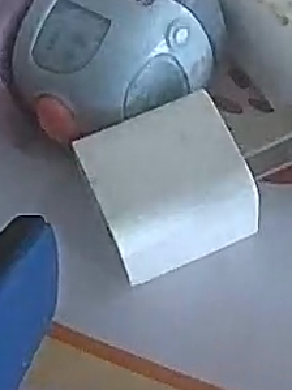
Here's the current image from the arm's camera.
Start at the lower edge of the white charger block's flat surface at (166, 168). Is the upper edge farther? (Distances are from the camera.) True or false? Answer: true
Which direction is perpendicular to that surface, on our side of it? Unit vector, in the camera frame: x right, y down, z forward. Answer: x=-0.12, y=-0.41, z=-0.90
